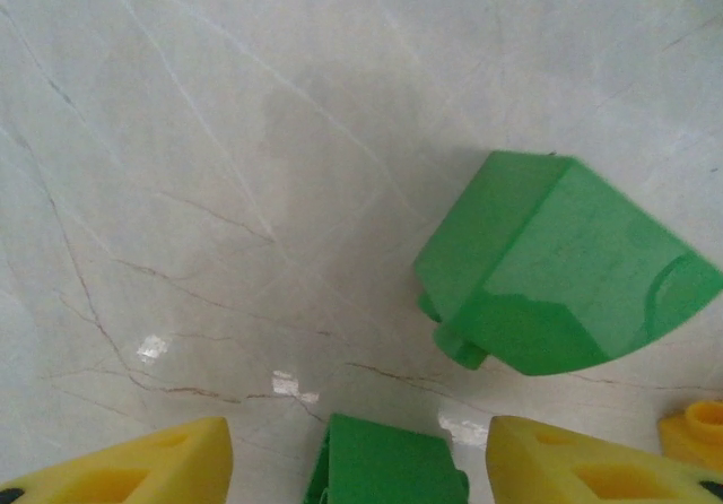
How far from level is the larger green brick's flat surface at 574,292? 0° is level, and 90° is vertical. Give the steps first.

Normal (right, down, forward): x=0.03, y=0.23, z=-0.97
Up: x=0.05, y=0.24, z=-0.97
Result: 1 deg

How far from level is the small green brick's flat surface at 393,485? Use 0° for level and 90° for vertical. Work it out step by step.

Normal (right, down, forward): x=0.27, y=-0.93, z=-0.25
Up: x=0.05, y=0.24, z=-0.97
Result: 88 deg

